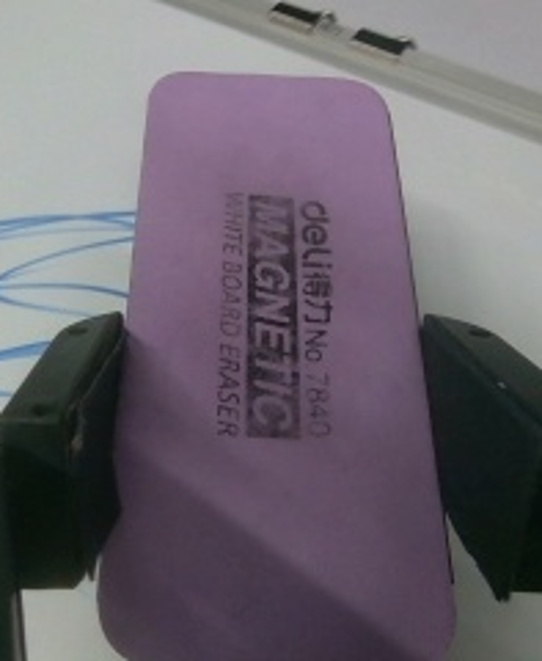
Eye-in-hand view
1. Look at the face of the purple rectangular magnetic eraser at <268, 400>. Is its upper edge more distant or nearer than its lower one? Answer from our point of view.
more distant
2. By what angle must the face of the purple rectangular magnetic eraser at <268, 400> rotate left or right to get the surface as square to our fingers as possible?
turn it 5 degrees right
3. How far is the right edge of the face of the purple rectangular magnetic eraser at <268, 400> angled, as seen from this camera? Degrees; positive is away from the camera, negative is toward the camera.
1
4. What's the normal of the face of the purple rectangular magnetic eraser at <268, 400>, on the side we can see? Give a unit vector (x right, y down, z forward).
(0.03, -0.34, -0.94)
